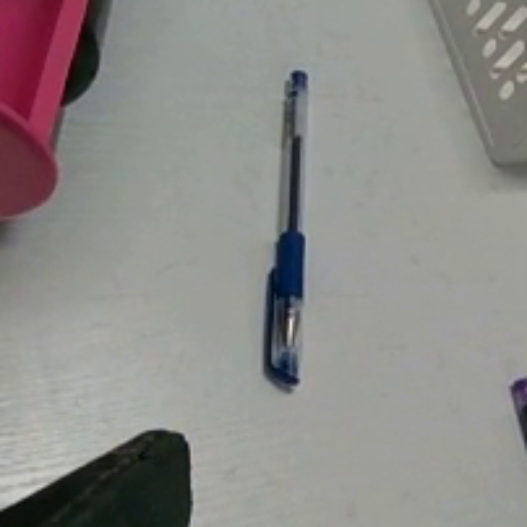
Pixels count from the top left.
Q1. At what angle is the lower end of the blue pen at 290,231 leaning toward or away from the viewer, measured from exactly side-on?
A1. 33 degrees toward

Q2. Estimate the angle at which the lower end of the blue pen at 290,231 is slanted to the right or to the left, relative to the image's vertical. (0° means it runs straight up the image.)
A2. 3 degrees left

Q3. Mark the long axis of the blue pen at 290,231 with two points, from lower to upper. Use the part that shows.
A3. 281,387 and 299,71

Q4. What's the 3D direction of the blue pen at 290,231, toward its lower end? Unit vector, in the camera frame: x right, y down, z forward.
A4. [-0.06, 0.86, -0.51]

